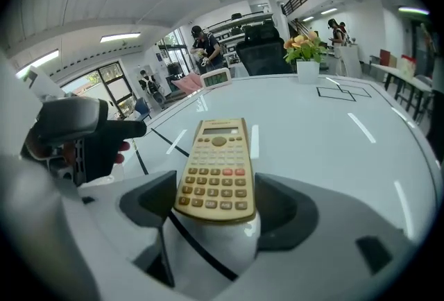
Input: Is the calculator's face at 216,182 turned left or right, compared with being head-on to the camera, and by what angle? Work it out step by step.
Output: Normal (right, down, forward): x=-0.16, y=-0.62, z=-0.77
Result: 12 degrees left
